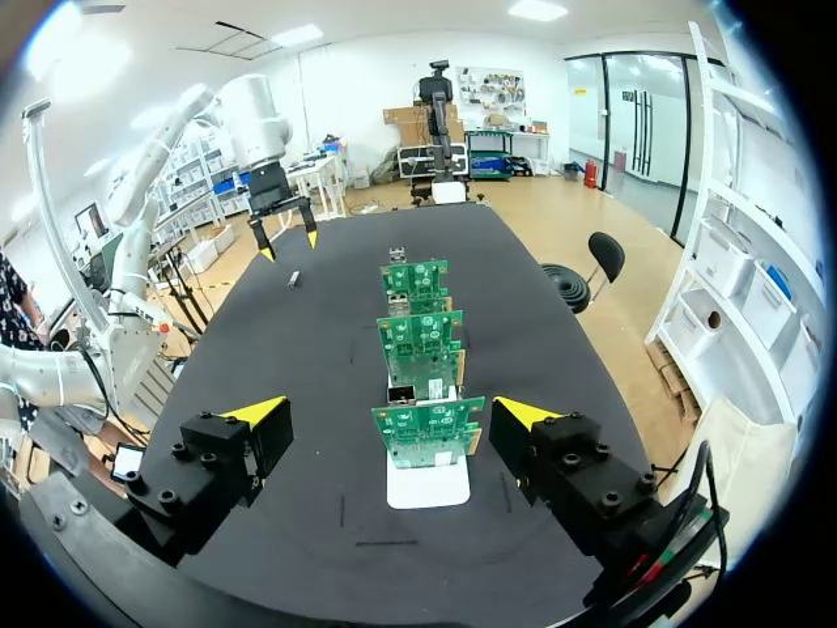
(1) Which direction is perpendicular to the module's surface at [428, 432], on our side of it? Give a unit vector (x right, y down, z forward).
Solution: x=0.06, y=0.64, z=-0.77
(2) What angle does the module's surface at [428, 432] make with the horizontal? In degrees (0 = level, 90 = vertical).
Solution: 89°
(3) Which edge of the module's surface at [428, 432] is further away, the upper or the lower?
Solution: Lower
